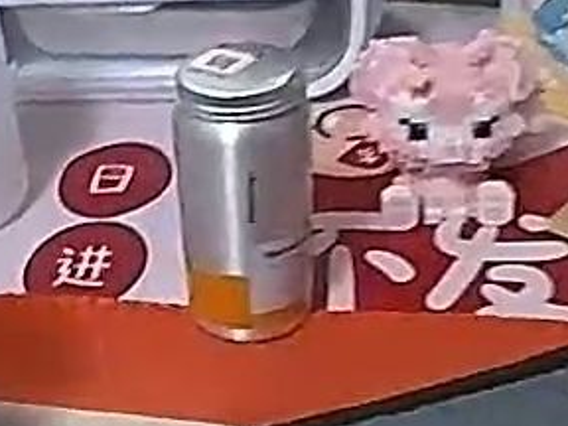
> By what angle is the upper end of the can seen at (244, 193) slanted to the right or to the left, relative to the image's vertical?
to the left by 4 degrees
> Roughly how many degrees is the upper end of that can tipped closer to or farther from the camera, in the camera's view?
closer to the camera by 28 degrees
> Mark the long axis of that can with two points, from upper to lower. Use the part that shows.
(235, 46) and (255, 339)
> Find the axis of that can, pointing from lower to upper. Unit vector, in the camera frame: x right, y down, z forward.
(-0.05, -0.87, -0.49)
